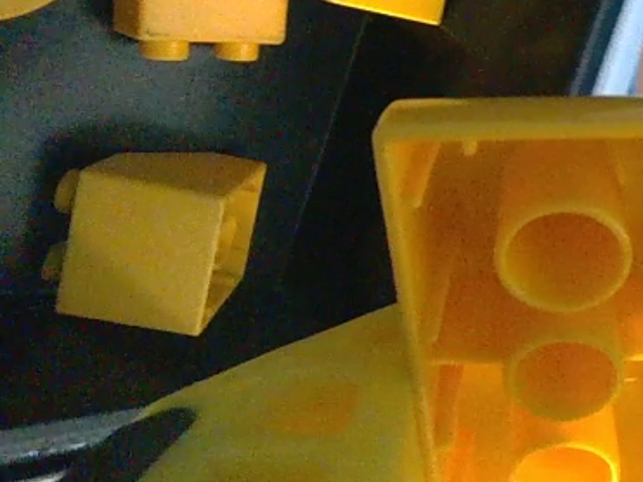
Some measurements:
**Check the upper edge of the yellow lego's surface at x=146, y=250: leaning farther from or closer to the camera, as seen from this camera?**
closer to the camera

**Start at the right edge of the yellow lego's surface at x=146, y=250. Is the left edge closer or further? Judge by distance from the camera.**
further

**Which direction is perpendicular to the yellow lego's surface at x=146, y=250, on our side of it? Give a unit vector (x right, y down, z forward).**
[-0.15, 0.29, -0.95]

